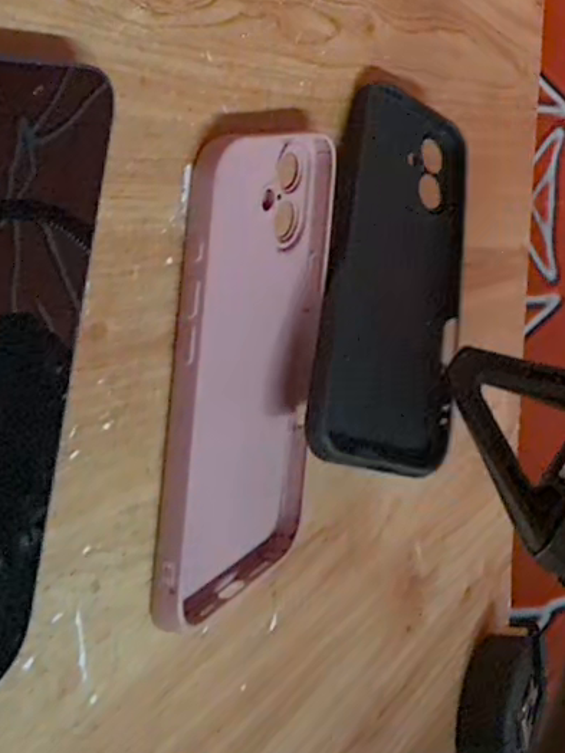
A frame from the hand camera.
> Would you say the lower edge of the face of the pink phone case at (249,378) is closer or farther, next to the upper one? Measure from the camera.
Farther
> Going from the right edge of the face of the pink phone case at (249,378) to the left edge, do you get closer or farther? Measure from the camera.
Closer
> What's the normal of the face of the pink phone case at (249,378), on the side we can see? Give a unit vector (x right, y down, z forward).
[0.87, 0.12, -0.49]
